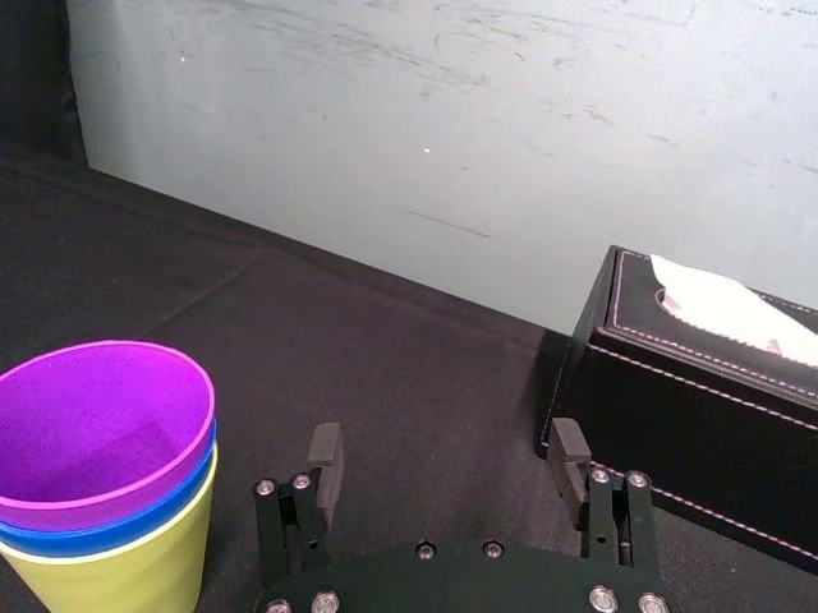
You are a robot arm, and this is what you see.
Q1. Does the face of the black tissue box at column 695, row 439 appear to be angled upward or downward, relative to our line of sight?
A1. downward

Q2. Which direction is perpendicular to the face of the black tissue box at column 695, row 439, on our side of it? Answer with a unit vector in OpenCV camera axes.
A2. x=-0.39, y=0.47, z=-0.79

